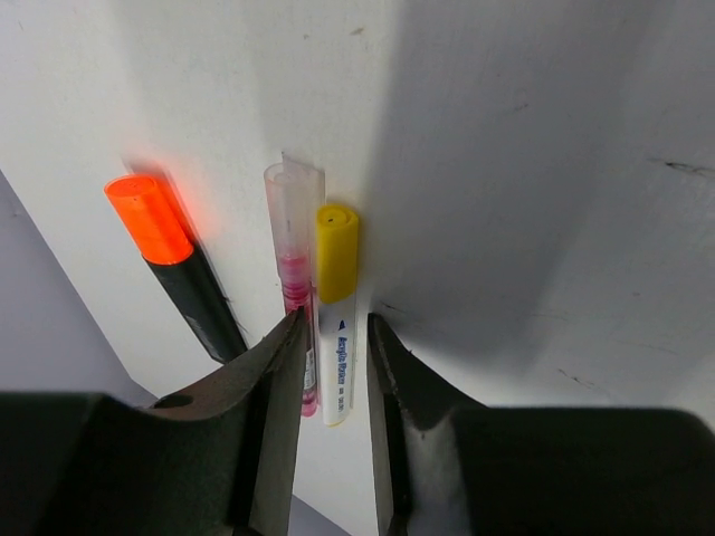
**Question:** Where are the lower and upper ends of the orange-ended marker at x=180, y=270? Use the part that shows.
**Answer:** x=232, y=358 and x=124, y=176

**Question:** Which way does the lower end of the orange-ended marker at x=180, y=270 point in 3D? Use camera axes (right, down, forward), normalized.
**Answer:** (0.18, 0.75, 0.64)

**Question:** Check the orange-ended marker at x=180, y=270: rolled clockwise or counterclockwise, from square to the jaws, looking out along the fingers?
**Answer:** CCW

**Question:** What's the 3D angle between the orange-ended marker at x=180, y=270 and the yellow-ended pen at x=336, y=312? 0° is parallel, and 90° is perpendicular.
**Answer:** 13 degrees

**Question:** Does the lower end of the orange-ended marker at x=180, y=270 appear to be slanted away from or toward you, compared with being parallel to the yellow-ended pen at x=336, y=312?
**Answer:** toward

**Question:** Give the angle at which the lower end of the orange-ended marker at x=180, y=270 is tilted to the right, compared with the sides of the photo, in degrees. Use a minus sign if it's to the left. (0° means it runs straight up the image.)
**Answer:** 31

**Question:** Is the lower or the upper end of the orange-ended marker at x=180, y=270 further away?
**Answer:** lower

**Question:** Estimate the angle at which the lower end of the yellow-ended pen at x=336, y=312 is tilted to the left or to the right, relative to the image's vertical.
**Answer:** 0 degrees

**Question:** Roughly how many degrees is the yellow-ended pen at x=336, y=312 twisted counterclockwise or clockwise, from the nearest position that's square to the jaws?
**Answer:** CW by 2 degrees

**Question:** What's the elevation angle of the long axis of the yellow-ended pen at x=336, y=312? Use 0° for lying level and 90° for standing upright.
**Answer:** 1 degree

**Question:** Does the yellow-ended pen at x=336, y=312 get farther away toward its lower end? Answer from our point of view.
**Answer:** yep

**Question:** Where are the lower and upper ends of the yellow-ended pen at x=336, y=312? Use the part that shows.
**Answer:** x=336, y=424 and x=336, y=204

